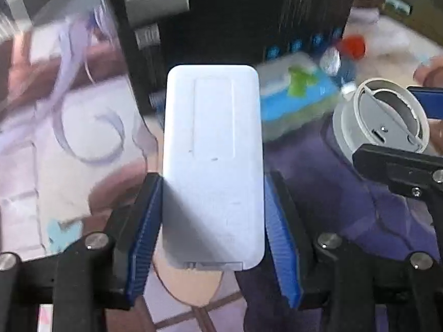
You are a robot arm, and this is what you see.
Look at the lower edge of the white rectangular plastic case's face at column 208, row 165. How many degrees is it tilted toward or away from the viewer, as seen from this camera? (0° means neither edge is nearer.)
toward the viewer by 9°
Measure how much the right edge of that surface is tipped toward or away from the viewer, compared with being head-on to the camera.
away from the viewer by 3°
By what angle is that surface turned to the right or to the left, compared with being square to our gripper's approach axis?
to the right by 4°
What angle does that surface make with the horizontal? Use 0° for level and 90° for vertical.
20°
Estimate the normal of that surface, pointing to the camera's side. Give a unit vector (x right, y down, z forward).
x=0.09, y=-0.16, z=-0.98
